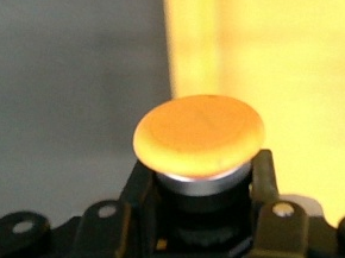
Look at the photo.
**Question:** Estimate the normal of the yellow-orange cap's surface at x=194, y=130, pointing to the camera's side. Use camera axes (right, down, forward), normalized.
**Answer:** x=-0.04, y=-0.83, z=-0.56

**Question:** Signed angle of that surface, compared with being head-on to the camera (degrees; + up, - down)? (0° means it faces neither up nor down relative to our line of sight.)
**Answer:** 56

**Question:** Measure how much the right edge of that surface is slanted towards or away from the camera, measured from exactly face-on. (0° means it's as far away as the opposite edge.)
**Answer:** 2° towards the camera

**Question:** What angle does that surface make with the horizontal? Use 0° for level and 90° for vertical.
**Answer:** 90°

